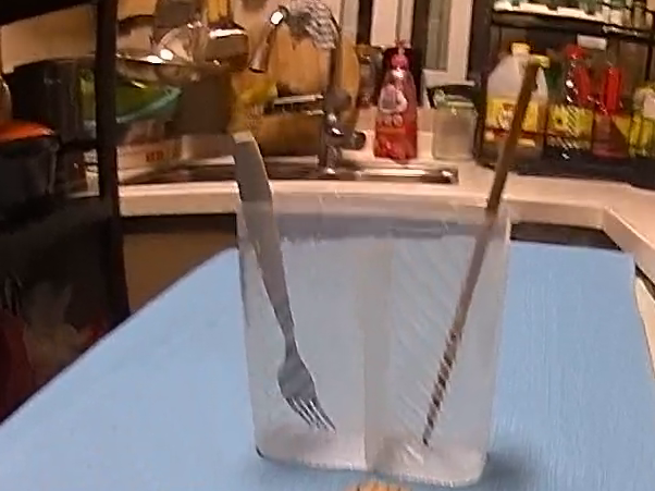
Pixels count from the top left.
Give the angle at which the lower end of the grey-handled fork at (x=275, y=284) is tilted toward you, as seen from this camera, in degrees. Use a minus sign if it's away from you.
-13
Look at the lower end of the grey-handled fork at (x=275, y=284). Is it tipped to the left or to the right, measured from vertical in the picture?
right
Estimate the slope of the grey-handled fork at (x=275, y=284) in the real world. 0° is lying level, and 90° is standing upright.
79°
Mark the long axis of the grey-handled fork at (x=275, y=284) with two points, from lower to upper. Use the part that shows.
(x=311, y=436) and (x=245, y=132)
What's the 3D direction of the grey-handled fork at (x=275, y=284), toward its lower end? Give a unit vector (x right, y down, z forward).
x=0.19, y=0.97, z=0.17
